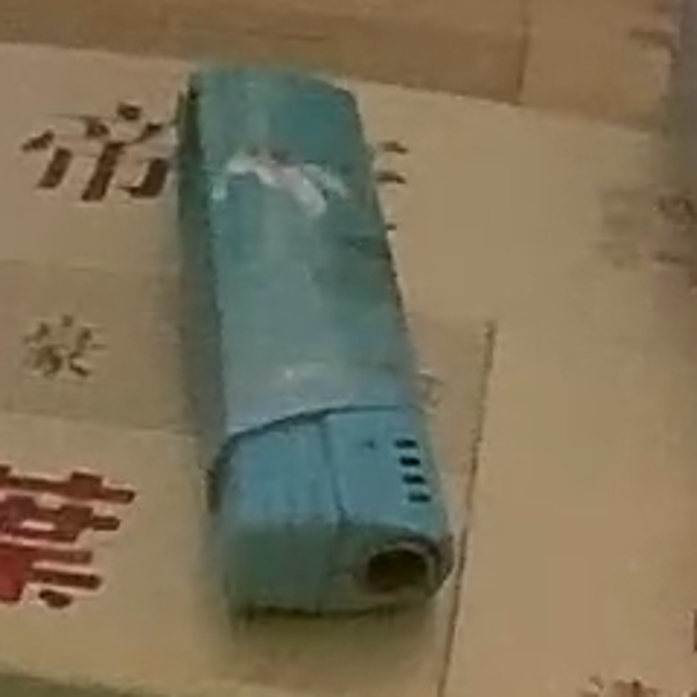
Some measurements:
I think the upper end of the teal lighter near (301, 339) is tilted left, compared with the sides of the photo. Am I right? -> yes
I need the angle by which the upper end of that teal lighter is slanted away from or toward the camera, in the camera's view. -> 51 degrees away from the camera
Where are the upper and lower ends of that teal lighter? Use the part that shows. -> (253, 60) and (344, 620)
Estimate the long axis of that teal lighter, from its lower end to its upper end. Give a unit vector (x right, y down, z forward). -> (-0.12, -0.65, 0.75)
